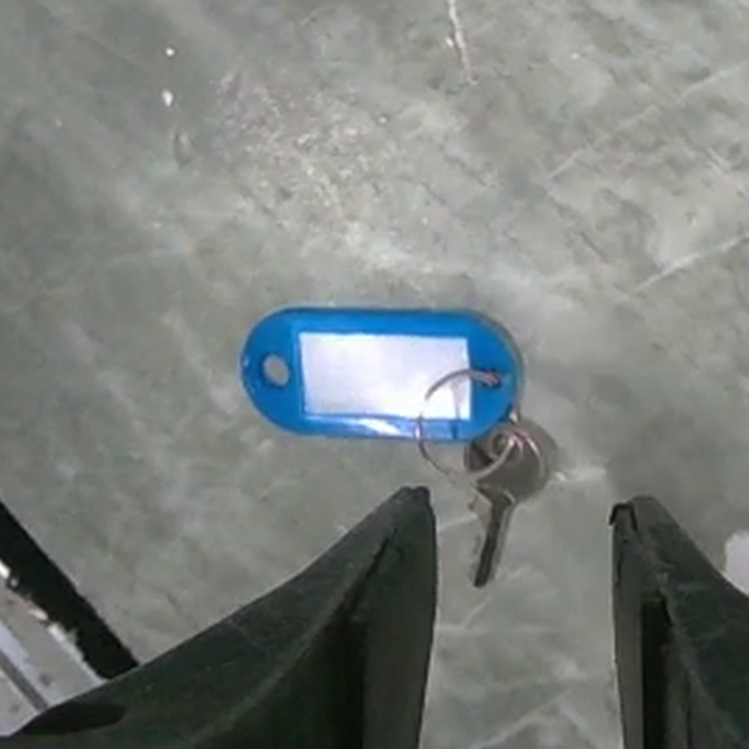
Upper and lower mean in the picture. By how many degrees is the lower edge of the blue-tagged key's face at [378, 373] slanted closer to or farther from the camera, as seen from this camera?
farther from the camera by 16°
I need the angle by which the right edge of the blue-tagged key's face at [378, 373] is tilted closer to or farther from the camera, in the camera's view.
closer to the camera by 20°
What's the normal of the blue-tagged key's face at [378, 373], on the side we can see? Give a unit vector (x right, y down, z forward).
(-0.34, 0.27, -0.90)
